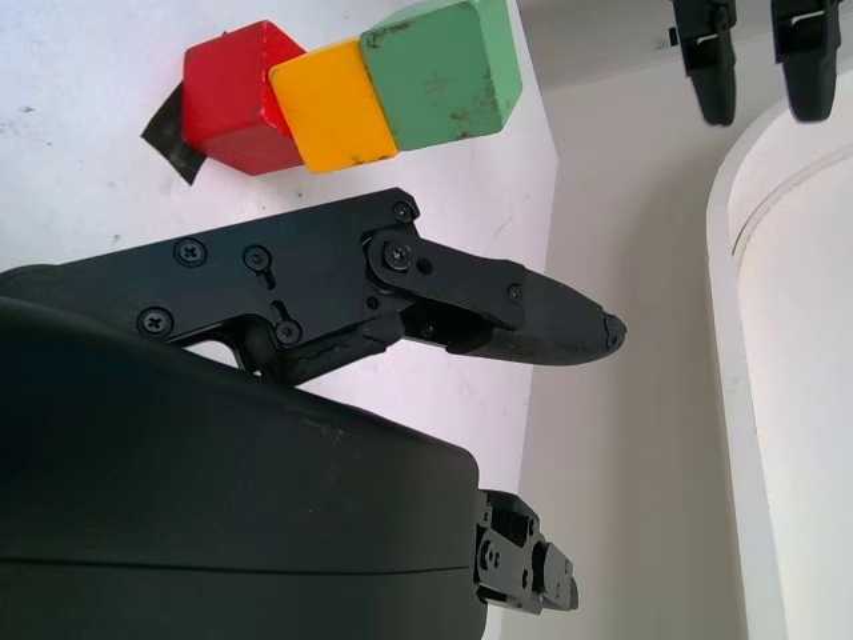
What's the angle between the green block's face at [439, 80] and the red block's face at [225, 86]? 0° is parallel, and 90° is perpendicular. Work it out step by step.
Normal (right, down, forward): x=-0.22, y=0.68, z=-0.70
Other normal: x=-0.45, y=-0.07, z=-0.89
Result: 47 degrees
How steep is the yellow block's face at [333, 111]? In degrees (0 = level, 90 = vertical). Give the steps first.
Normal (right, down, forward): x=-0.29, y=0.60, z=-0.74
Up: x=0.90, y=-0.04, z=-0.43
Result: 88 degrees
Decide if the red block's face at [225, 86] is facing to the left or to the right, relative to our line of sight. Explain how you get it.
Normal (right, down, forward): x=-0.45, y=-0.07, z=-0.89
Result: Left
